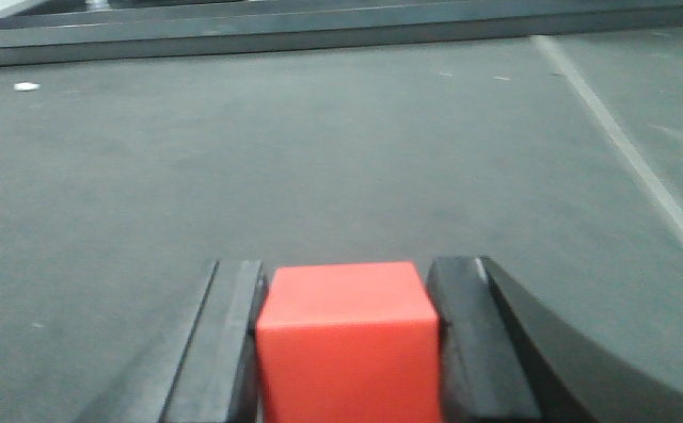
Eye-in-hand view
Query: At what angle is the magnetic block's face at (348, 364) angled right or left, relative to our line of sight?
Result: Left by 1°.
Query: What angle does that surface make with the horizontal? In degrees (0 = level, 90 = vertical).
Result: 69°.
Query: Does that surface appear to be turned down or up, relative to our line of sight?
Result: Down.
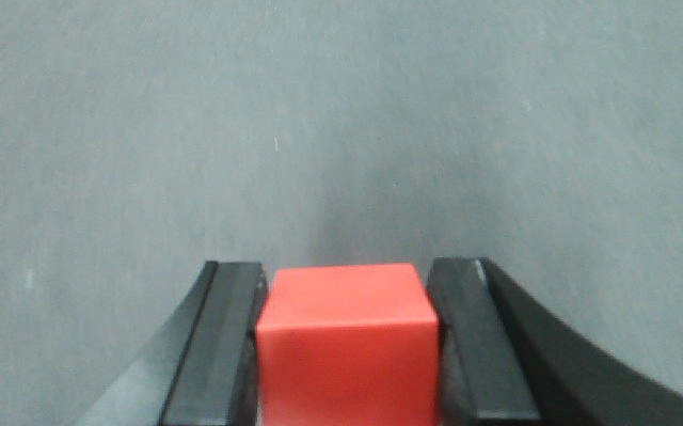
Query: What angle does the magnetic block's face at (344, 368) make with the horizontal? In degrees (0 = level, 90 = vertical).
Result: 38°.
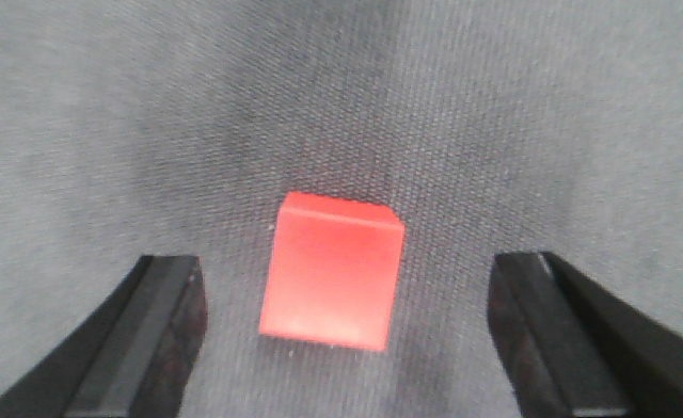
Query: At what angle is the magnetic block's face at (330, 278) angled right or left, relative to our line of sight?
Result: Right by 1°.
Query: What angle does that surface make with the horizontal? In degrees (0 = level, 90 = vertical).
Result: 1°.
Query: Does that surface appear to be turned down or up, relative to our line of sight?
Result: Down.
